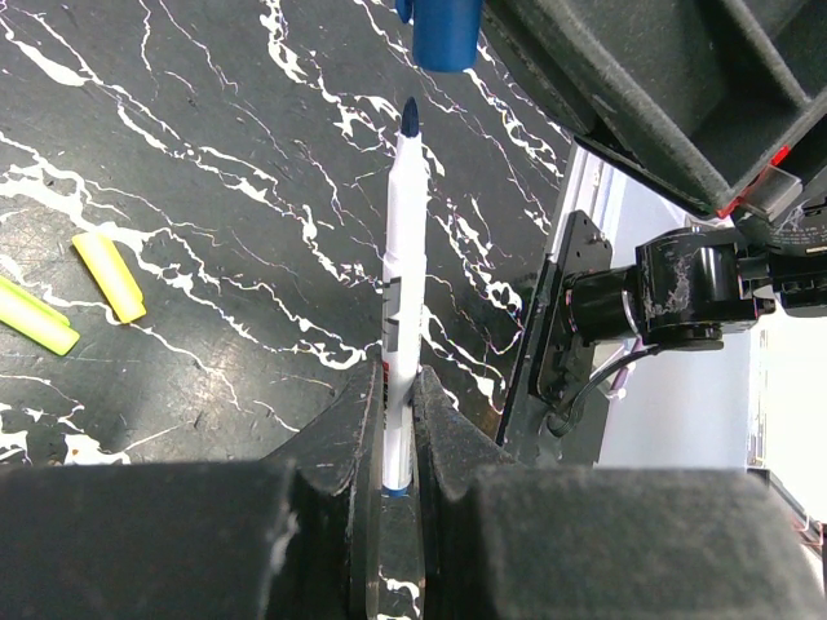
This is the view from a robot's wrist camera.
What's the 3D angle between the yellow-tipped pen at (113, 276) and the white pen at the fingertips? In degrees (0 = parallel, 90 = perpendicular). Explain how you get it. Ends: lower (138, 317); upper (86, 232)
Axis, upper to lower (right, down, forward): (0.43, 0.88, 0.21)
Other ends: upper (413, 97); lower (395, 495)
Other axis, lower to upper: (0.05, -0.86, -0.51)
Result: 32°
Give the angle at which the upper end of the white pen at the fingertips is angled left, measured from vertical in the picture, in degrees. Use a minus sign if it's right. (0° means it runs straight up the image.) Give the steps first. Ends: upper (413, 97); lower (395, 495)
Result: -3
